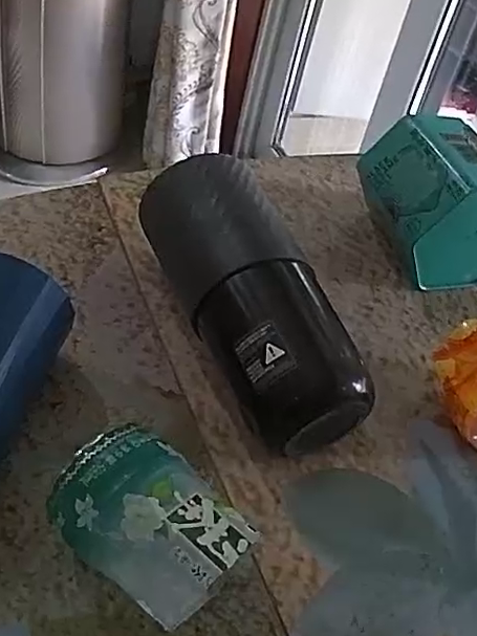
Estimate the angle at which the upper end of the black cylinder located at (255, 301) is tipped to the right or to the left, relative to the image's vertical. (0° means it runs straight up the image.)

to the left by 29°

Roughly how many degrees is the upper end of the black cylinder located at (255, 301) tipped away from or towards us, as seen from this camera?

away from us by 31°

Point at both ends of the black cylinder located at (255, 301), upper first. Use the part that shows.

(175, 163) and (333, 443)

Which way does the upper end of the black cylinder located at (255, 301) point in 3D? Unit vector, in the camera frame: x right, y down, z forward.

[-0.41, -0.77, 0.48]

